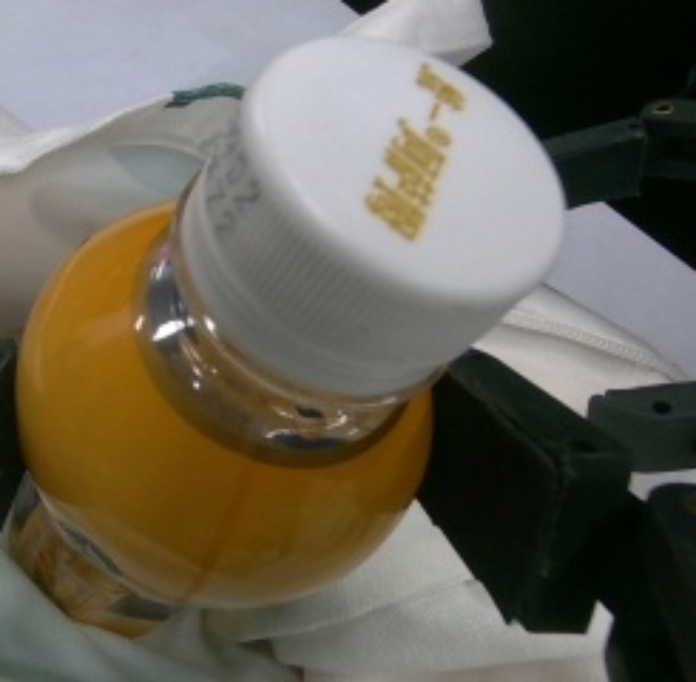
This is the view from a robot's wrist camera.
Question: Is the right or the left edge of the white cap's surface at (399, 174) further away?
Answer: right

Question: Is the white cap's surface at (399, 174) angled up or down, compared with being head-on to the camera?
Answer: up

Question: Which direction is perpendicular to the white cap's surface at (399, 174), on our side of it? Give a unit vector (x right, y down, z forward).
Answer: x=0.48, y=-0.45, z=-0.76

